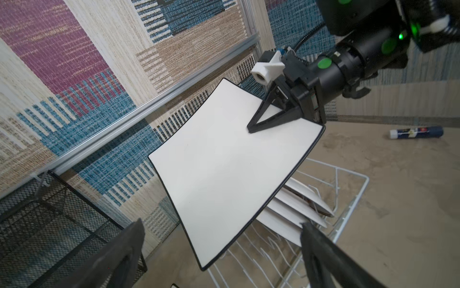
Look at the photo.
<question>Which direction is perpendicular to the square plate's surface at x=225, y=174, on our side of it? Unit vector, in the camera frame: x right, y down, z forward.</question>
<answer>(-0.38, -0.49, -0.79)</answer>
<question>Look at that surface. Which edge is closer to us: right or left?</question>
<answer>right</answer>
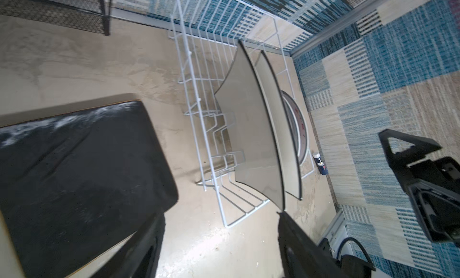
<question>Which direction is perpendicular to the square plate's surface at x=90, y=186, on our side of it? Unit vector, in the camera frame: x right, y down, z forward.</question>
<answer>(0.58, -0.17, -0.80)</answer>
